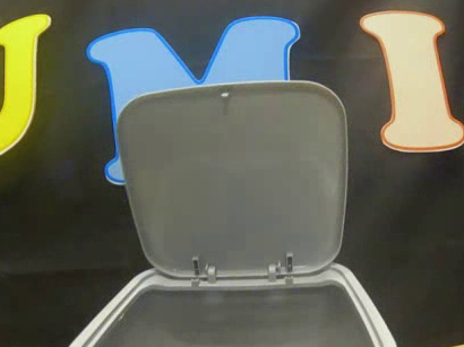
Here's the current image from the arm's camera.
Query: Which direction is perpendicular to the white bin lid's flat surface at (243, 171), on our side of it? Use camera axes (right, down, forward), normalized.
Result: (0.03, 0.23, -0.97)
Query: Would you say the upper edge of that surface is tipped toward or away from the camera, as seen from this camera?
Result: Toward.
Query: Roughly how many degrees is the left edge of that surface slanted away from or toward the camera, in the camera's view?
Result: 3° toward.
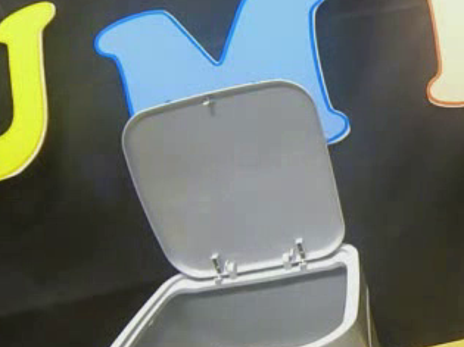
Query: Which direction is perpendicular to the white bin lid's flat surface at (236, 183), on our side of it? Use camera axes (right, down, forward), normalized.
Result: (-0.14, 0.30, -0.94)
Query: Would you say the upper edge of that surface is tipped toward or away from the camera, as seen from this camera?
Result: Toward.
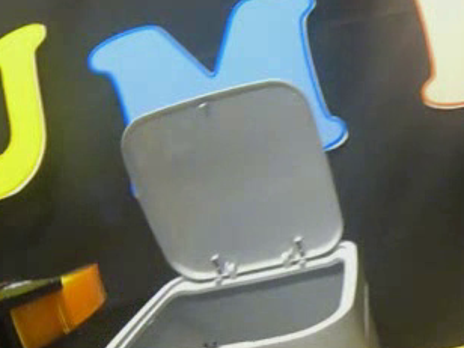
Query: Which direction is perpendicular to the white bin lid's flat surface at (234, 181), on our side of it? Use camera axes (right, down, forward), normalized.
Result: (-0.13, 0.25, -0.96)
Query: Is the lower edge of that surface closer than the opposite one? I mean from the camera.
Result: No.
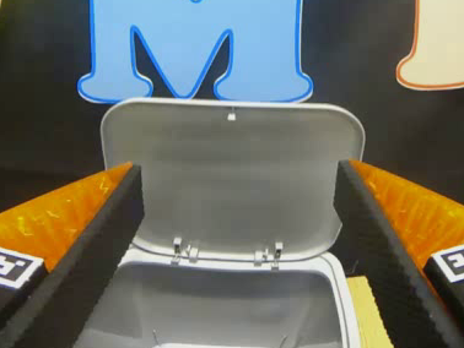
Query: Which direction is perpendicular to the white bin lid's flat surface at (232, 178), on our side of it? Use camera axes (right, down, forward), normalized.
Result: (0.03, 0.64, -0.76)
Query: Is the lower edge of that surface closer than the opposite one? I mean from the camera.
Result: No.
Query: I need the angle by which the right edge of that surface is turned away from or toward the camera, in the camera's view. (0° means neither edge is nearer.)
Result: 3° away.
